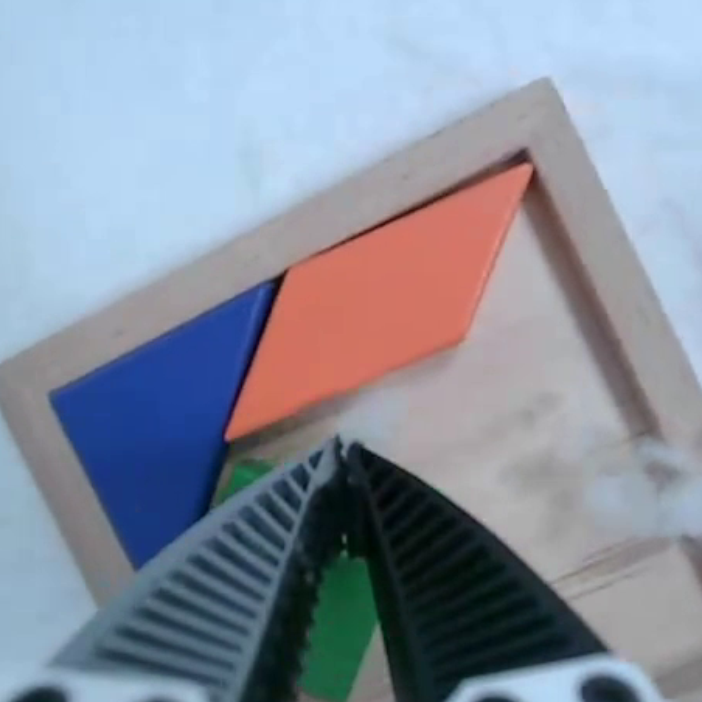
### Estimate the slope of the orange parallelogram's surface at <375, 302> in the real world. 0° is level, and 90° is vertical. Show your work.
Normal (right, down, forward): [-0.18, -0.03, -0.98]
Up: [-0.11, 0.07, -0.99]
Result: 7 degrees

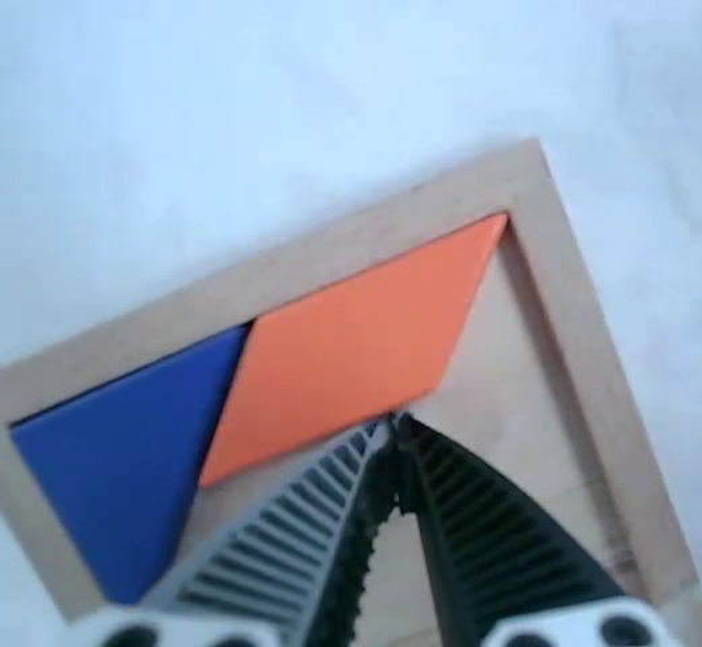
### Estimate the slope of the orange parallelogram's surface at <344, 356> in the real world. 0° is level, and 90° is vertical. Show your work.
Normal (right, down, forward): [-0.12, 0.17, -0.98]
Up: [-0.10, 0.20, -0.97]
Result: 2 degrees

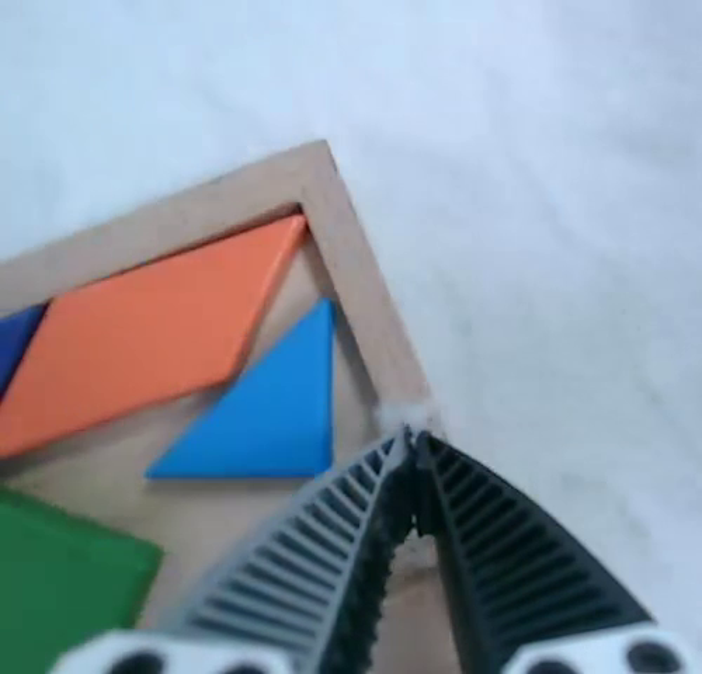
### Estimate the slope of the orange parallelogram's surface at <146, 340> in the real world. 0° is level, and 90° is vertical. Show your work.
Normal (right, down, forward): [-0.13, -0.09, -0.99]
Up: [-0.09, -0.01, -1.00]
Result: 5 degrees

